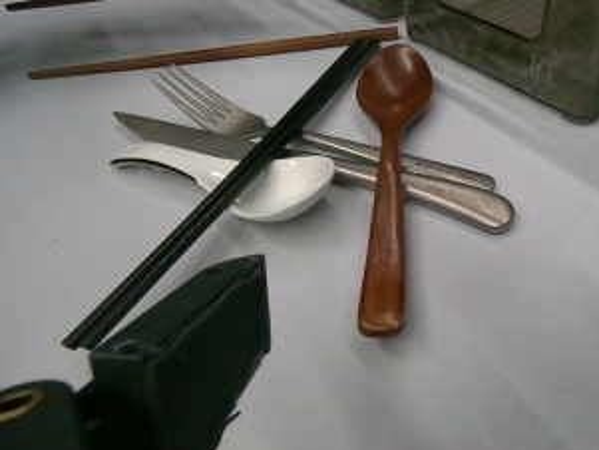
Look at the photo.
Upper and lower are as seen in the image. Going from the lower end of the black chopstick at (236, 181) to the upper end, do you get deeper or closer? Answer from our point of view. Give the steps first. Ends: upper (375, 38); lower (74, 350)
Axis, lower to upper (right, down, forward): [0.48, -0.68, 0.56]
Result: Deeper
